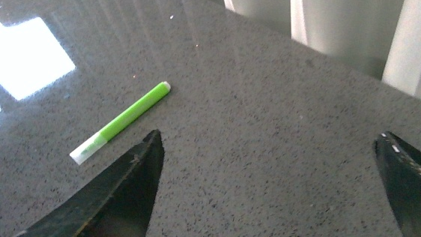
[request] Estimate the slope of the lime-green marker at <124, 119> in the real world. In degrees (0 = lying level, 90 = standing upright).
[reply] 1 deg.
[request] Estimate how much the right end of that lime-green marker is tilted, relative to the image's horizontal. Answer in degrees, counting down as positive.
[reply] -39
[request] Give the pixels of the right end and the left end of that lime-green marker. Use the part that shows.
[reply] <168, 84> and <74, 159>
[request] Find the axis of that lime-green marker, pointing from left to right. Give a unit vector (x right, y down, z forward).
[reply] x=0.70, y=-0.65, z=0.28
